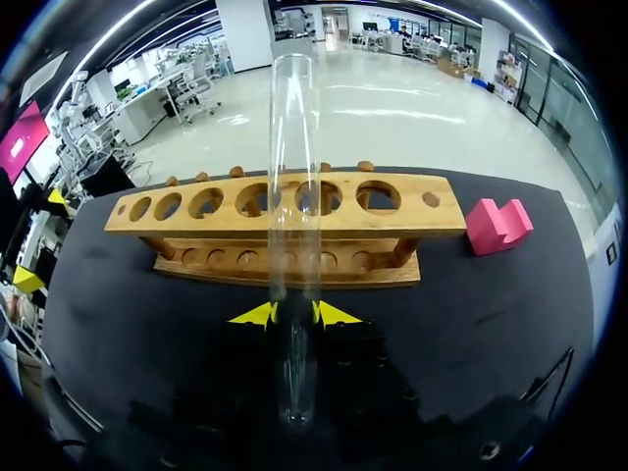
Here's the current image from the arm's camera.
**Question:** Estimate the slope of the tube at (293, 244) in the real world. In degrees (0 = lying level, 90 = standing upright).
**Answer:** 34 degrees

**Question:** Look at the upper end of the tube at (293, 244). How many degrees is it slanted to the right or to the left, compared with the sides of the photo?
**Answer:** 0 degrees

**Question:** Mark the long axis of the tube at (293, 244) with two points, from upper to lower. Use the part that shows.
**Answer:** (295, 54) and (296, 432)

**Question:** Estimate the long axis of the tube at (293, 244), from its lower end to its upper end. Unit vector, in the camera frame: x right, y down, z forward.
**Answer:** (0.00, -1.00, -0.03)

